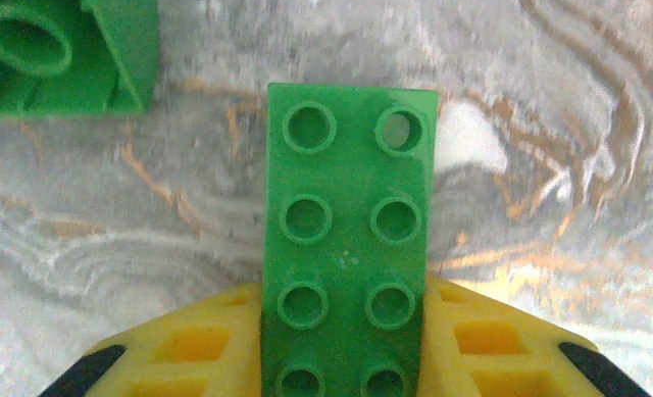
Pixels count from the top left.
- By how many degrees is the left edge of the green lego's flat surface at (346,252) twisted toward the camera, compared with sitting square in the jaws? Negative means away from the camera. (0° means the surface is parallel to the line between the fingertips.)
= 4
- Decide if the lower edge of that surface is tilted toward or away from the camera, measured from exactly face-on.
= Away from the camera
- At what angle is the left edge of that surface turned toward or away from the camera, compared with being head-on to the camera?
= Toward the camera by 6°
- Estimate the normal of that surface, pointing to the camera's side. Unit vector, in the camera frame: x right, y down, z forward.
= (0.04, 0.22, -0.97)
